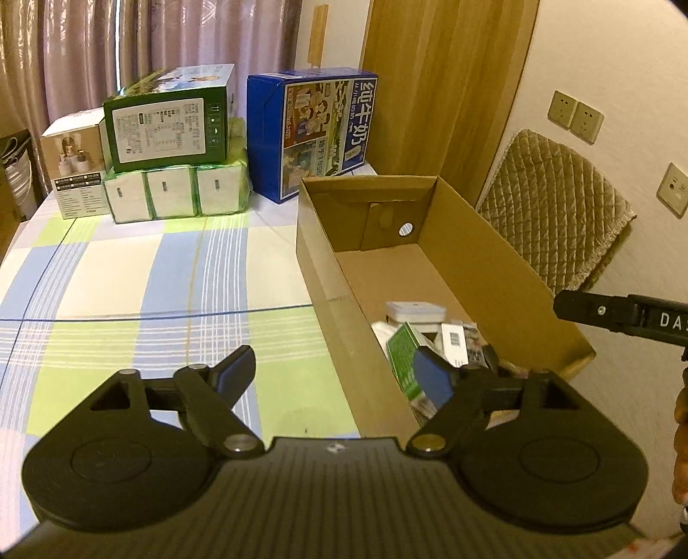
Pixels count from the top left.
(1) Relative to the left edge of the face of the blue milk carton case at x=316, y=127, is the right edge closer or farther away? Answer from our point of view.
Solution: Farther away
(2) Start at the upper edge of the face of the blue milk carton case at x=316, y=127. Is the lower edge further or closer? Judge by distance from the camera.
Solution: Further
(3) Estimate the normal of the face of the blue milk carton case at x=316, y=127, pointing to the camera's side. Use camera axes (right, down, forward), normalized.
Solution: x=0.79, y=0.49, z=-0.37
